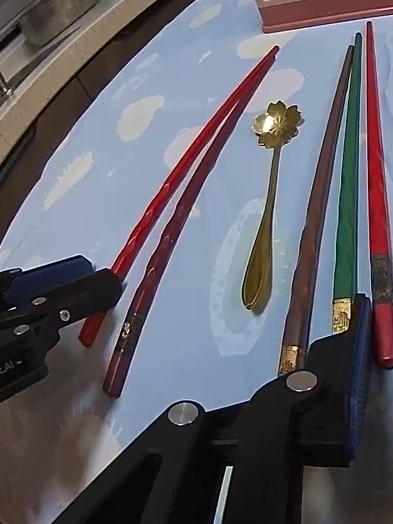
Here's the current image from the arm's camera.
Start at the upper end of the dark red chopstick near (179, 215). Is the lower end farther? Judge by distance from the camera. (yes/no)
no
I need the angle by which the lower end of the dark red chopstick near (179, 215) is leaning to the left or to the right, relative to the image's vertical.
26° left
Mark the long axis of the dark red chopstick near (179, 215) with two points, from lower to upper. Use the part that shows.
(110, 396) and (279, 47)
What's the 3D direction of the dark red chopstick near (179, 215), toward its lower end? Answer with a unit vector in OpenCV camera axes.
[-0.37, 0.86, -0.35]
